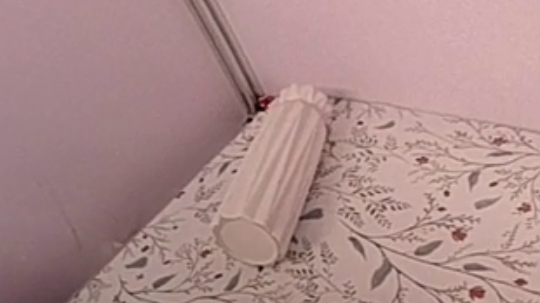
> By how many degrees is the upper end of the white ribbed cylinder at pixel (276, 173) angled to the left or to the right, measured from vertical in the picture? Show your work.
Ends: upper (312, 87); lower (239, 259)
Result: 23° to the right
